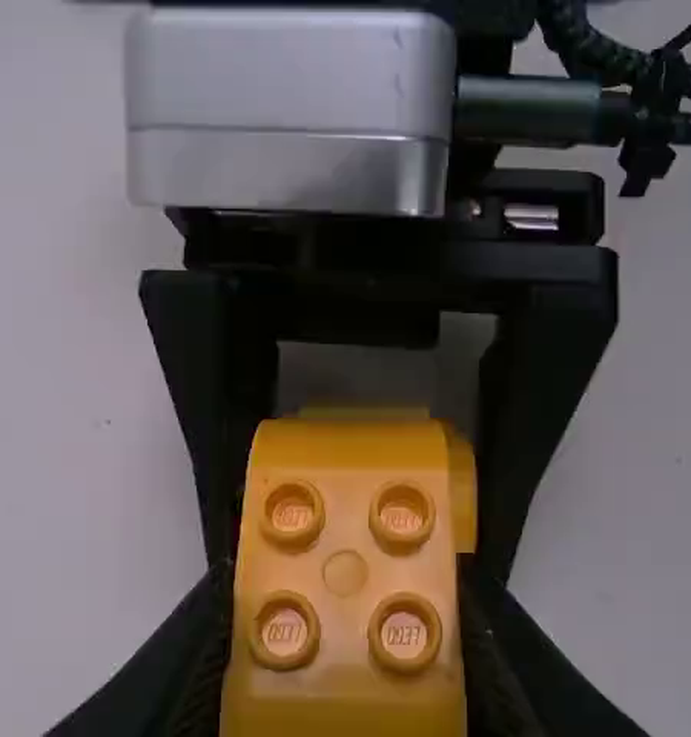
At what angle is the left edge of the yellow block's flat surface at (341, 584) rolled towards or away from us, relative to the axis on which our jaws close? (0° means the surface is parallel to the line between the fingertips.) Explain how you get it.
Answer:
Normal (right, down, forward): (-0.05, -0.56, -0.83)
Line between the fingertips: (1.00, -0.01, 0.00)
Result: 3 degrees away from us
